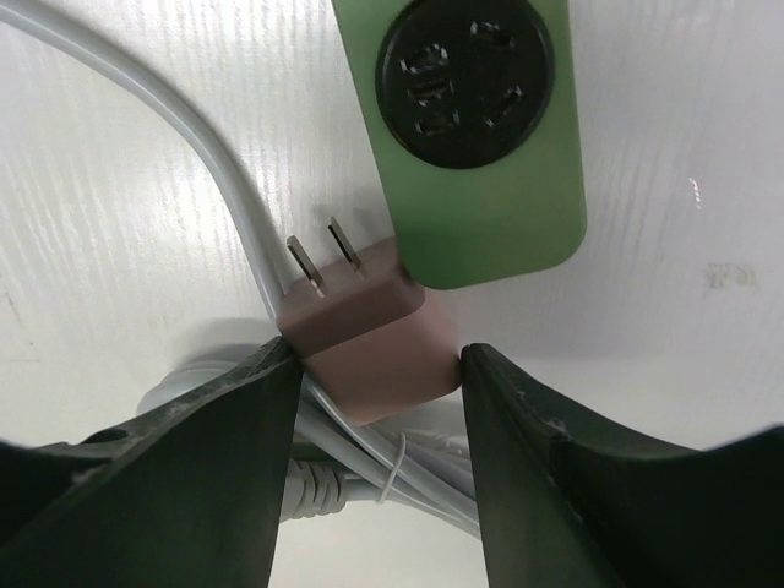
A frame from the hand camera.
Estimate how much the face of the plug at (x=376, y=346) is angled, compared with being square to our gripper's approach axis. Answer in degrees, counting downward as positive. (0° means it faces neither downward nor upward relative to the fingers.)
-20
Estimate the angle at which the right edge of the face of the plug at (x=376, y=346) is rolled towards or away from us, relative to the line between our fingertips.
towards us by 1 degree
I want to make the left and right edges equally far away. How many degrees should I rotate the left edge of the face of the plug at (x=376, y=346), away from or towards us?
turn it towards us by 3 degrees
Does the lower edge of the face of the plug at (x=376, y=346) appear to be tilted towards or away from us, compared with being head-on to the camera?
away from us
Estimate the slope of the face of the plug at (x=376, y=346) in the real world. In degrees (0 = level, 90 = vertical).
2 degrees
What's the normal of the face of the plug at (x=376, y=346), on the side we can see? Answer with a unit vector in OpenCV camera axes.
(-0.01, 0.50, -0.87)
